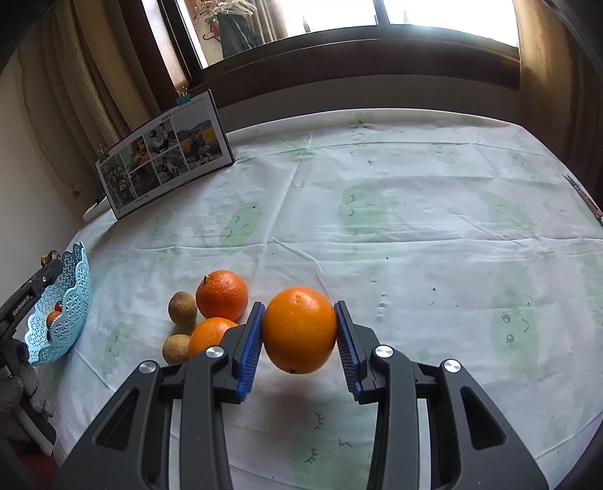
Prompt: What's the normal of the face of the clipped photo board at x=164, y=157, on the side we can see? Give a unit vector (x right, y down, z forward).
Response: (0.09, 0.44, -0.89)

